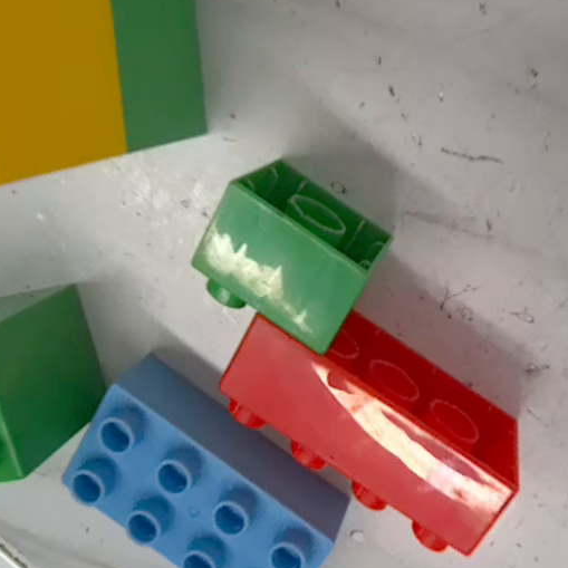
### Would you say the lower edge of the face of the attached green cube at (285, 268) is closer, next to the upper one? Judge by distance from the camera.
no

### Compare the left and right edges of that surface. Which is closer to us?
the right edge

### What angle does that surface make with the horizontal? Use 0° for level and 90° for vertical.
3°

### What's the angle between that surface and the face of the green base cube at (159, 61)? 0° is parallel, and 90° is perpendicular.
89°

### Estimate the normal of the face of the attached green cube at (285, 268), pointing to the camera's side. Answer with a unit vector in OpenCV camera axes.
x=-0.26, y=0.21, z=-0.94

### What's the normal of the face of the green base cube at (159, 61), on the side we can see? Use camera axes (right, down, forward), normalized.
x=0.96, y=0.01, z=-0.28

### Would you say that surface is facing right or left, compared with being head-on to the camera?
right

